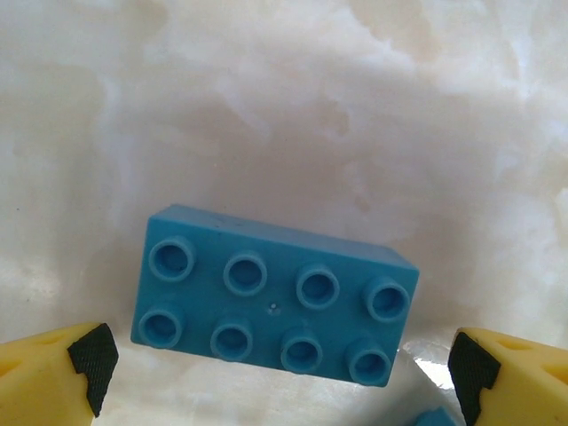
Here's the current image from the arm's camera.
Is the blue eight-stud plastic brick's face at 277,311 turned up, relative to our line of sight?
no
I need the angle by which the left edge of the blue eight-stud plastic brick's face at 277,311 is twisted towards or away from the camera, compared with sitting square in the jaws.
towards by 3 deg
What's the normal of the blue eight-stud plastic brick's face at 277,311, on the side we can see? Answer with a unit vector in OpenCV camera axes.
[0.05, 0.16, -0.99]
